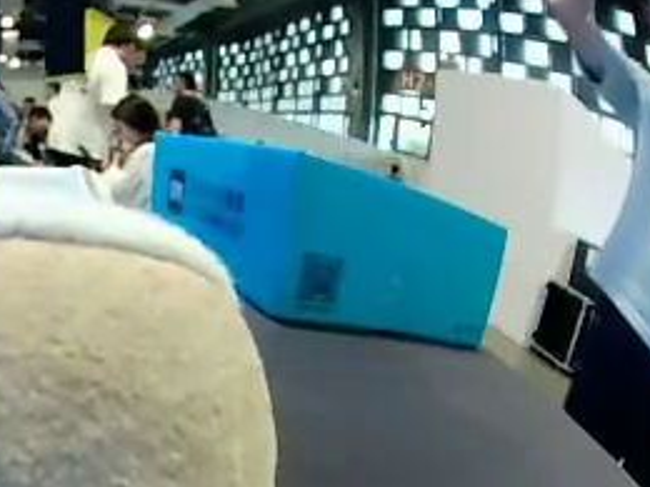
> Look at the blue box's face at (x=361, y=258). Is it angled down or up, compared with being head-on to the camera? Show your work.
Normal (right, down, forward): x=0.56, y=0.23, z=-0.80
Result: Down
